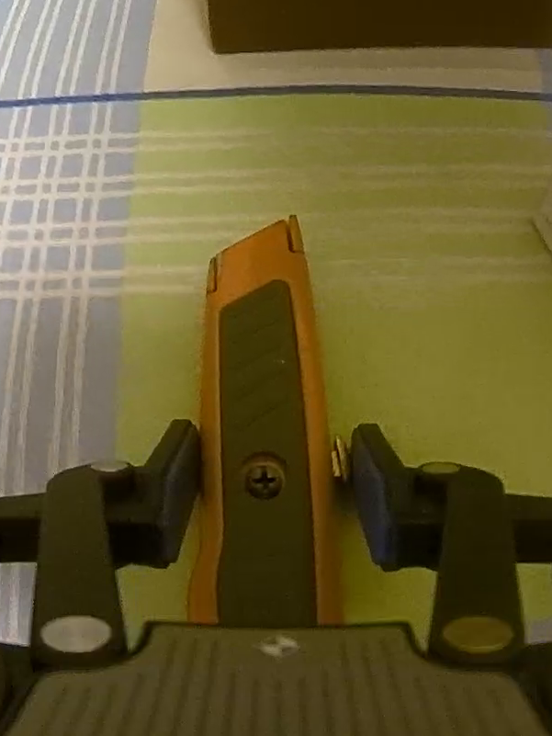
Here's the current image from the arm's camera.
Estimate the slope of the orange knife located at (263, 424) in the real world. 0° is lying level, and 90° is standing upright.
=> 13 deg
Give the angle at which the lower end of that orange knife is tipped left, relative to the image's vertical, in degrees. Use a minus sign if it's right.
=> -3
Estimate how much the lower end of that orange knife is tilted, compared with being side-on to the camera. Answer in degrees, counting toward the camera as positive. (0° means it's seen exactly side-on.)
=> 31
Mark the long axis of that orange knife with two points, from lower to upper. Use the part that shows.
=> (275, 628) and (253, 218)
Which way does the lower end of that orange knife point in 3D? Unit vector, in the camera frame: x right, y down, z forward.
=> x=0.06, y=0.84, z=-0.54
